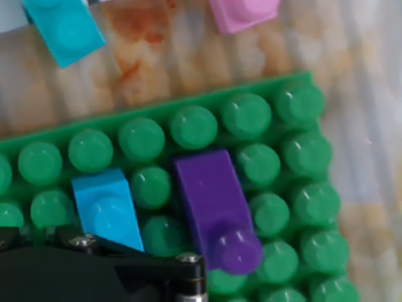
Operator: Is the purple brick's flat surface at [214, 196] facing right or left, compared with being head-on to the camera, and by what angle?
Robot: Right by 7°.
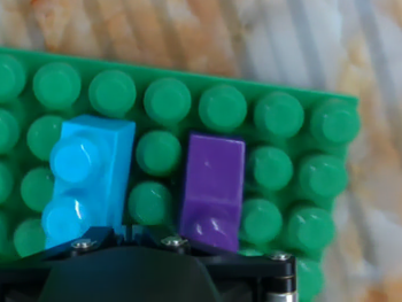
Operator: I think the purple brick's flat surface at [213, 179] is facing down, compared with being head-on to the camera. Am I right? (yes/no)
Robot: No.
